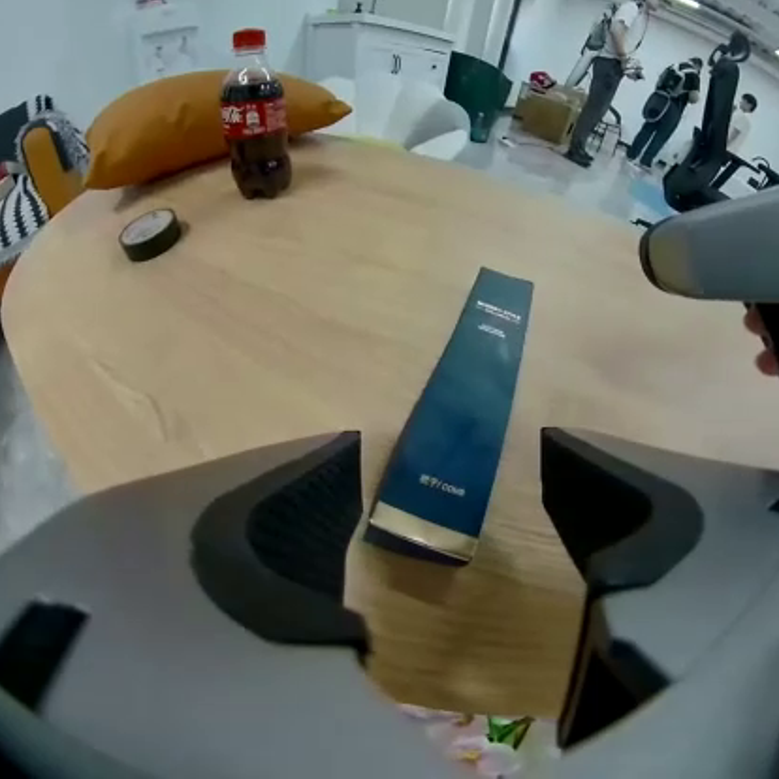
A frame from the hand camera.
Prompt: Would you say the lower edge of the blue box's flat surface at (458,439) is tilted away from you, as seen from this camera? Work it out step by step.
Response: Normal (right, down, forward): [0.00, -0.44, -0.90]
Result: No

